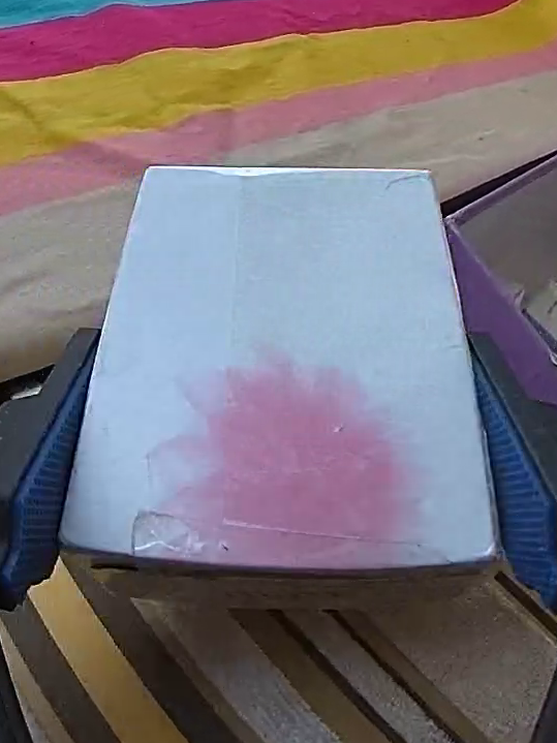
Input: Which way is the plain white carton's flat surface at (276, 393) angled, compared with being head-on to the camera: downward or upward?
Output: Upward
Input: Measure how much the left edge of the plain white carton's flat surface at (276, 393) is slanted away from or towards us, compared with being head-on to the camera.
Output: Towards us by 1 deg
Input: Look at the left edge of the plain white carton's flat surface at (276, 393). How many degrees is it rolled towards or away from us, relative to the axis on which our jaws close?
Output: 0 deg
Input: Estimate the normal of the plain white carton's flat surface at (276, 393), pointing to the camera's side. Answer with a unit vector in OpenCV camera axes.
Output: x=0.01, y=-0.50, z=-0.87
